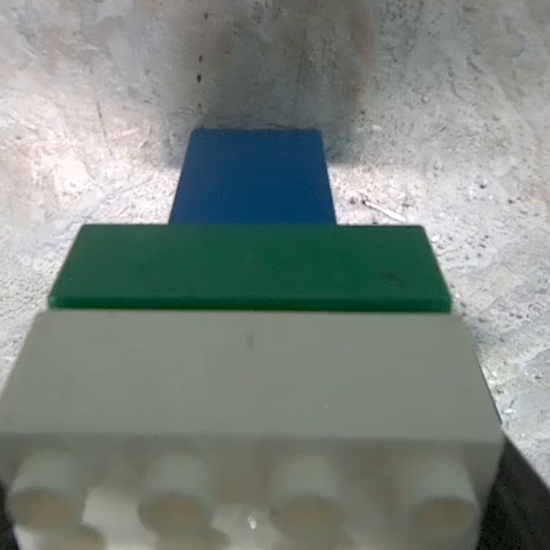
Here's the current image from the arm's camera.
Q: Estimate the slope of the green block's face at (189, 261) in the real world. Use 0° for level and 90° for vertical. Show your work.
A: Normal (right, down, forward): (0.01, -0.71, -0.70)
Up: (0.02, 0.61, -0.79)
Result: 83 degrees
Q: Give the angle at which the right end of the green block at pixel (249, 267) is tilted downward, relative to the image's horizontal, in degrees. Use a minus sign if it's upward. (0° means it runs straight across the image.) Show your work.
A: Ends: right (448, 271); left (51, 263)
Result: 1
